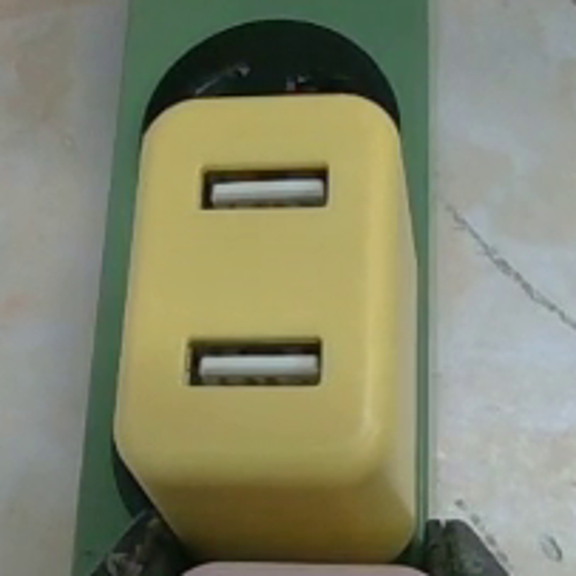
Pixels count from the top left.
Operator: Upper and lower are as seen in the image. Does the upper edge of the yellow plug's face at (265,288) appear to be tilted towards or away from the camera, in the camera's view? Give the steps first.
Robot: Normal (right, down, forward): x=-0.06, y=-0.40, z=-0.91
Result: away from the camera
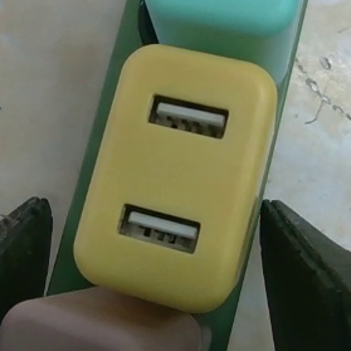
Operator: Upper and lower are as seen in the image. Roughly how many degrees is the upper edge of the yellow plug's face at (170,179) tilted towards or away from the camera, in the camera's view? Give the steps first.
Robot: Normal (right, down, forward): x=-0.08, y=-0.11, z=-0.99
Result: away from the camera by 6°
